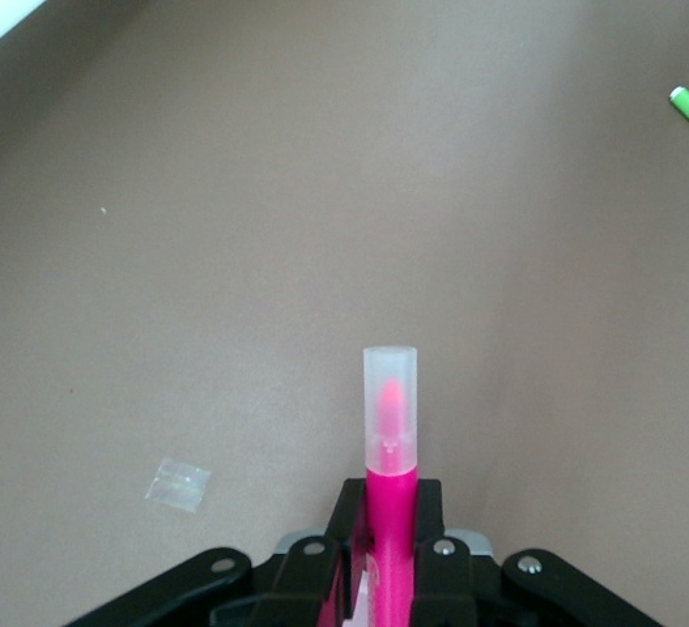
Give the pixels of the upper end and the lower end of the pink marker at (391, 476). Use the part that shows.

(391, 346) and (392, 626)

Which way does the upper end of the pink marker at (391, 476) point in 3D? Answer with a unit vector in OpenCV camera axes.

x=0.00, y=-1.00, z=0.02

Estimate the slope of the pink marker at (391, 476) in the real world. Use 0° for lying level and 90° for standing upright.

19°

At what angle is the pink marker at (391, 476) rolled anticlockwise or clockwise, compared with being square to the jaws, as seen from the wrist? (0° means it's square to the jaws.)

1° clockwise

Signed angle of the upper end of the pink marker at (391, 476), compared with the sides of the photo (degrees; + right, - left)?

0

